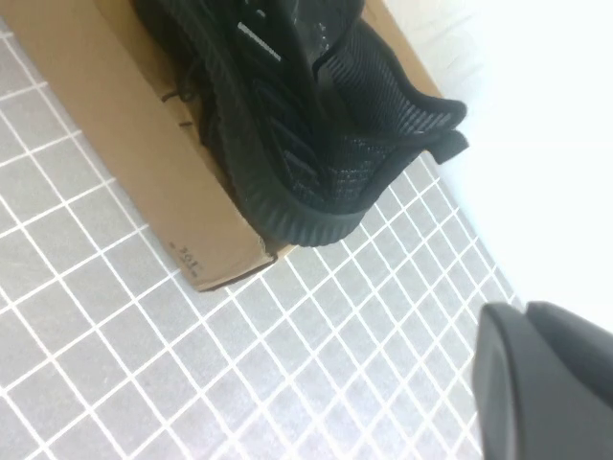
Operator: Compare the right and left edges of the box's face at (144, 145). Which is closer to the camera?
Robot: the right edge
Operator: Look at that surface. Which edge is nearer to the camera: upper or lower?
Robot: the upper edge
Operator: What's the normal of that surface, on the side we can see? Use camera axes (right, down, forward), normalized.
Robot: x=-0.61, y=0.49, z=-0.63
